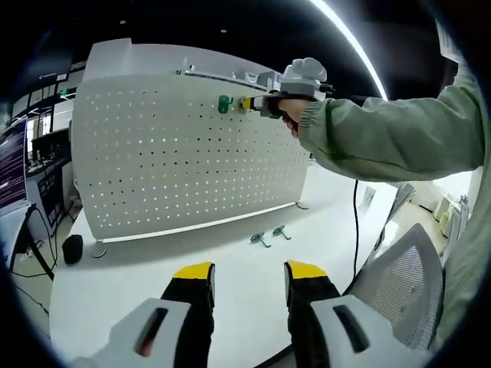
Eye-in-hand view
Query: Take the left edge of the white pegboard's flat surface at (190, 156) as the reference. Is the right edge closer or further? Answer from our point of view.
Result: Further.
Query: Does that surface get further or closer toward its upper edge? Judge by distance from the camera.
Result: Closer.
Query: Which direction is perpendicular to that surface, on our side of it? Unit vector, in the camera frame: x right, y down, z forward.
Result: x=0.54, y=0.33, z=-0.77
